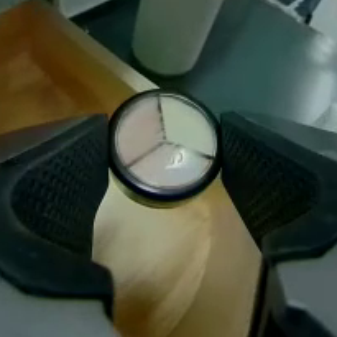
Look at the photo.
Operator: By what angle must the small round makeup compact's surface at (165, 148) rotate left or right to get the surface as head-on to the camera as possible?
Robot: Turn it left by 7 degrees
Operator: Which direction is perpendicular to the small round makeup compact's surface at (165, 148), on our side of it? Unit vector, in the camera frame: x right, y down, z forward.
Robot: [0.13, -0.06, -0.99]
